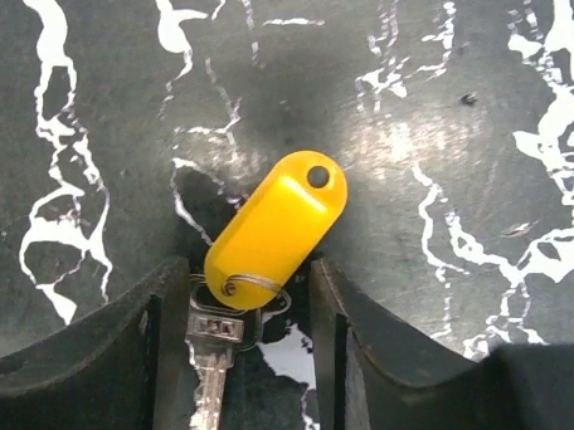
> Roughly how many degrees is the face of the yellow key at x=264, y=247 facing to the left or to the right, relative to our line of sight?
to the left by 4°
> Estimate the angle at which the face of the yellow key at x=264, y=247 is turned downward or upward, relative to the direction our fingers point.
upward by 31°
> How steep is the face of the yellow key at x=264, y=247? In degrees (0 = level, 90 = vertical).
13°
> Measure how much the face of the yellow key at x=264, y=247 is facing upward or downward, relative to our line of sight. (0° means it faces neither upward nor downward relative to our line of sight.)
downward by 24°
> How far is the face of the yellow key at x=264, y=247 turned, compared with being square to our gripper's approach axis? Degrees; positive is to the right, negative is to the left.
-4
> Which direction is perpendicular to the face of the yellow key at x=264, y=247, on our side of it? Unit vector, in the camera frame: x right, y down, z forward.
(-0.03, 0.34, -0.94)
